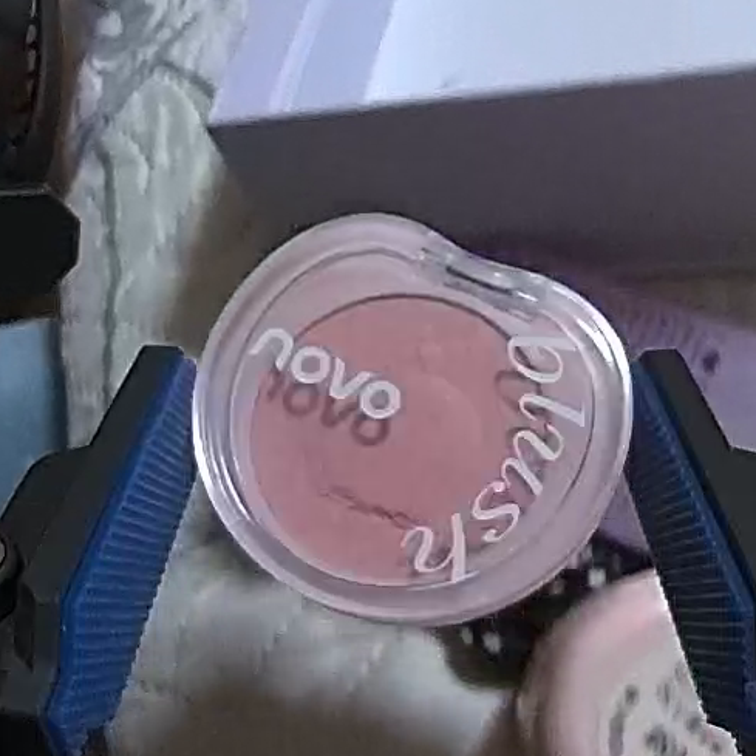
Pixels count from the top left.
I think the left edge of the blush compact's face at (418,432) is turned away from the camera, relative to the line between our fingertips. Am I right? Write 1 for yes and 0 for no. 1
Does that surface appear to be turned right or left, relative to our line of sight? Left.
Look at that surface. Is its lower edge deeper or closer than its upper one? Closer.
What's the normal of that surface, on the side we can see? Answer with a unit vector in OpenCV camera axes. x=-0.21, y=-0.32, z=-0.92
